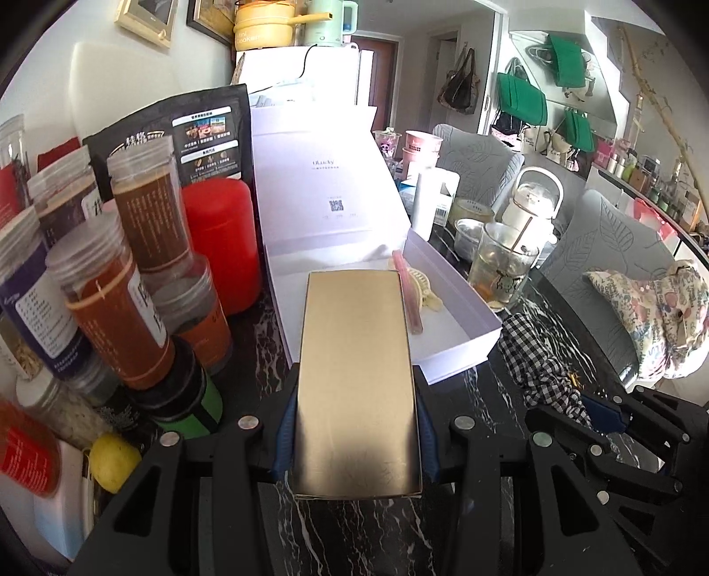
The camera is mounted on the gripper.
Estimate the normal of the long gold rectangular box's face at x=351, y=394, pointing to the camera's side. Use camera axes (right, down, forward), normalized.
(0.00, -0.61, -0.80)

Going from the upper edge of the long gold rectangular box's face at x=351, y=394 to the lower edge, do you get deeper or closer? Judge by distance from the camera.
closer

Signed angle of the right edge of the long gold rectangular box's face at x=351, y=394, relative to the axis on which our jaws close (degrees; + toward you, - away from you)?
1

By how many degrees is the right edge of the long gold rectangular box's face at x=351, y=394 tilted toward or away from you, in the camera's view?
1 deg toward me

